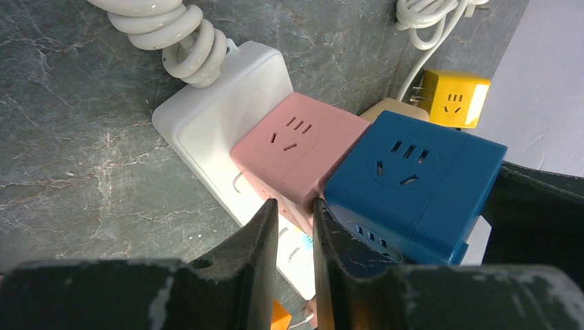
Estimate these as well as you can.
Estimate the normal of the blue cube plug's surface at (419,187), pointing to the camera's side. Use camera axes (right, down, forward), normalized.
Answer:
x=-0.28, y=-0.56, z=-0.78
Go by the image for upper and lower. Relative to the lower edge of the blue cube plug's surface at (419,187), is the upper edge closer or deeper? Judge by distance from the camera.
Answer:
Deeper.
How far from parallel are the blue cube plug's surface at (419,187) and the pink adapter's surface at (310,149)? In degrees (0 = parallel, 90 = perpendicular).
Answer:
1 degree.
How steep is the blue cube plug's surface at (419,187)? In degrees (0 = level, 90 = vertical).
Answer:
88 degrees.
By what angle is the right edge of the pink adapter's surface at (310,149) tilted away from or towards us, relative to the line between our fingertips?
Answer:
17 degrees towards.
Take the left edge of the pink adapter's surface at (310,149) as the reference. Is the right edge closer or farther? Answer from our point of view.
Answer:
Closer.
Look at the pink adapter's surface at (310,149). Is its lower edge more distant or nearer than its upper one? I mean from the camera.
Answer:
Nearer.
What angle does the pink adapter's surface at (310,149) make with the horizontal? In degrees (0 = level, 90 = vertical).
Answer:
89 degrees.
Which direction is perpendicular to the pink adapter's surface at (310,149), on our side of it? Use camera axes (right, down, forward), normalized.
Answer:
x=-0.30, y=-0.55, z=-0.78
